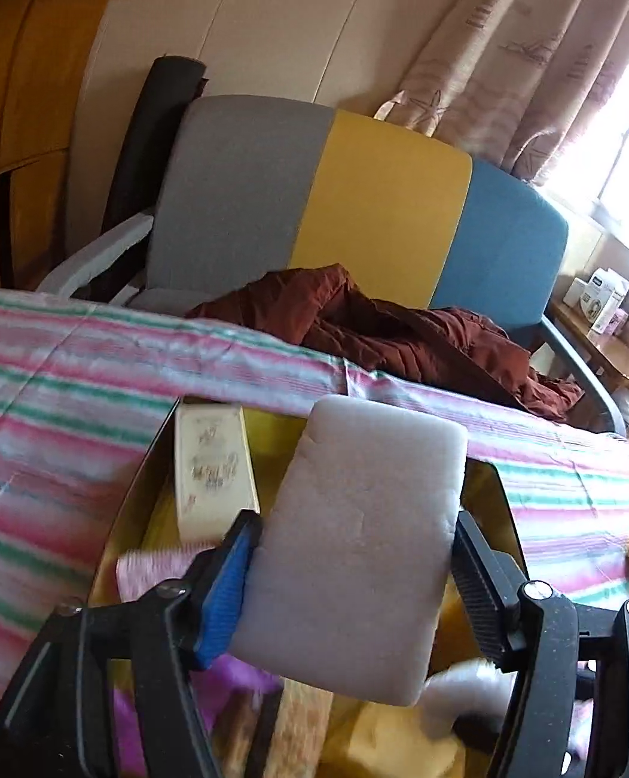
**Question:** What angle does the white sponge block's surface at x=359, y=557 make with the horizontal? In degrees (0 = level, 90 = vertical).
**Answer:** 21°

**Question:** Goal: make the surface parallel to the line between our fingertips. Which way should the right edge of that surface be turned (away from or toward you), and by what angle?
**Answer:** turn it away from me by 1°

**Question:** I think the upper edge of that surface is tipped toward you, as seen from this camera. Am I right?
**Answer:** no

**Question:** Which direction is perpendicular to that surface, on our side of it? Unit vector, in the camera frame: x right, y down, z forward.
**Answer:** x=-0.09, y=-0.65, z=-0.75

